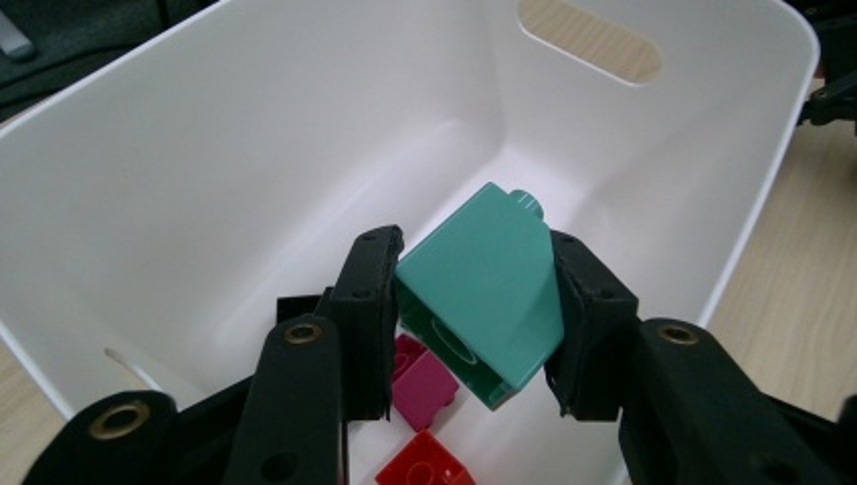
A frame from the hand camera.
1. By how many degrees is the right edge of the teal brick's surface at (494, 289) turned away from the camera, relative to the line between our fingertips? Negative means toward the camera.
0
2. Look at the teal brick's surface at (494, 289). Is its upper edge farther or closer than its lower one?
Farther
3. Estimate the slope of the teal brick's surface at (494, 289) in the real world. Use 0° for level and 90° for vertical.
4 degrees
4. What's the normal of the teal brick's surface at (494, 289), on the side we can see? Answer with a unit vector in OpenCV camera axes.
(0.00, -0.46, -0.89)
